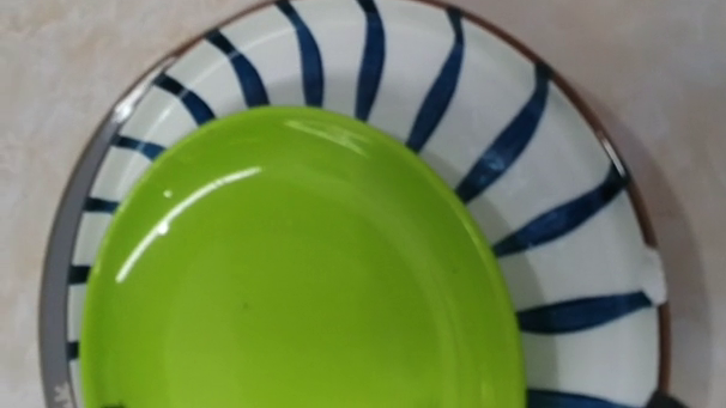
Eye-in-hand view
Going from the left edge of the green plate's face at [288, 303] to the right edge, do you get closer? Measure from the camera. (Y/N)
Y
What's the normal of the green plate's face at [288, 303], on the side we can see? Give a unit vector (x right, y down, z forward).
x=-0.41, y=-0.06, z=-0.91
